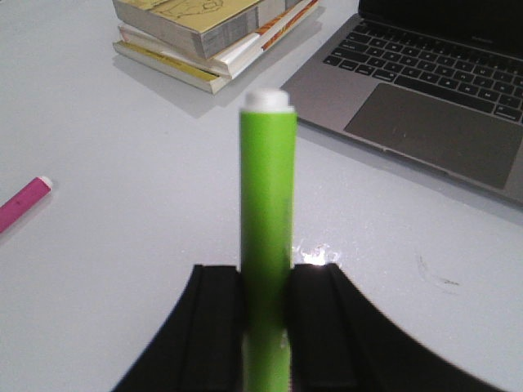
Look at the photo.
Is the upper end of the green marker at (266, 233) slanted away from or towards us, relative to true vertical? away from us
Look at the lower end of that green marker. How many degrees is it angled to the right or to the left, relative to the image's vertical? 0 degrees
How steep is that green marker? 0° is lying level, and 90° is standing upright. 56 degrees
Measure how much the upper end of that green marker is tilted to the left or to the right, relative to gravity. 6 degrees to the right
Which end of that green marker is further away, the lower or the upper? the lower end
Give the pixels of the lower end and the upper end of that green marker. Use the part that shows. (266, 391) and (266, 89)
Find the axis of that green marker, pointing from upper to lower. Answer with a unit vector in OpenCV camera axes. [0.00, 0.95, 0.32]
